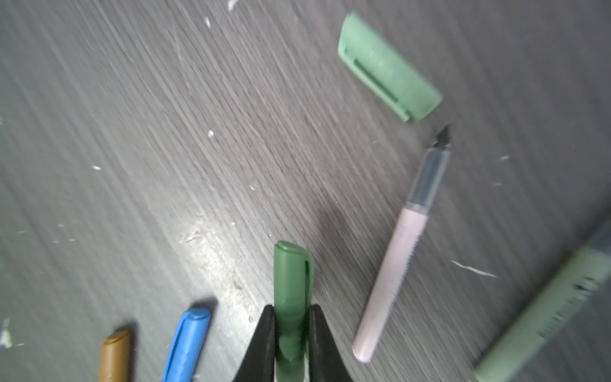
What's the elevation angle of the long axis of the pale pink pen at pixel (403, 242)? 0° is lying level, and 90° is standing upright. 1 deg
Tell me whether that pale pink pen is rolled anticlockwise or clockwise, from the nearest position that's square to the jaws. clockwise
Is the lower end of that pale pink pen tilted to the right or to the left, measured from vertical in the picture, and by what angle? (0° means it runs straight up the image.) 21 deg to the left
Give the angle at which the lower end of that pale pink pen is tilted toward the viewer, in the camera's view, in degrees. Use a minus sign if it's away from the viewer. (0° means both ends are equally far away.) -6
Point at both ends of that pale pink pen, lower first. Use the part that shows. (357, 359) and (449, 125)
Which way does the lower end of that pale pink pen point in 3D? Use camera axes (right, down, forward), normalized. [-0.35, 0.94, 0.04]
